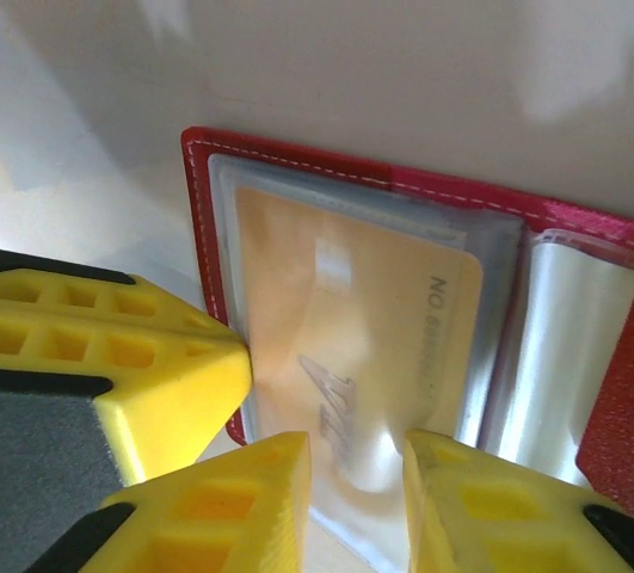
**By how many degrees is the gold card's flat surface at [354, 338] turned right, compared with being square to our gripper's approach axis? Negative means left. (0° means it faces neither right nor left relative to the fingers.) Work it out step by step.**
Normal (right, down, forward): (-0.67, 0.36, -0.65)
Fingers: (0.07, -0.45, 0.89)
Result: -37

